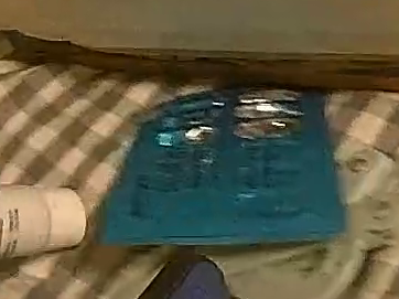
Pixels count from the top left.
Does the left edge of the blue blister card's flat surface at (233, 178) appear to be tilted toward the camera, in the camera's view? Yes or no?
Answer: No
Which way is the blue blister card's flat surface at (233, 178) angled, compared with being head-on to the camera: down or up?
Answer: Up
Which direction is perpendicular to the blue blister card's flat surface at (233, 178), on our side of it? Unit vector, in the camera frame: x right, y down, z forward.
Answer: (-0.17, -0.80, -0.57)
